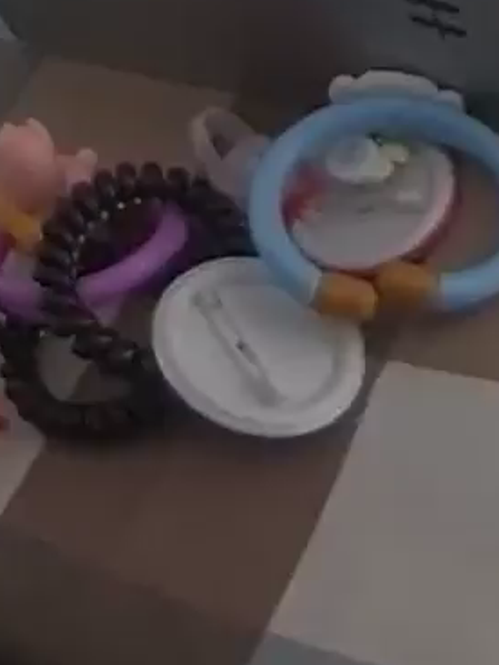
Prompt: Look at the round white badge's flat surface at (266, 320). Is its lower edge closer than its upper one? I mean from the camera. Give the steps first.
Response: Normal (right, down, forward): x=0.11, y=-0.47, z=-0.88
Result: Yep

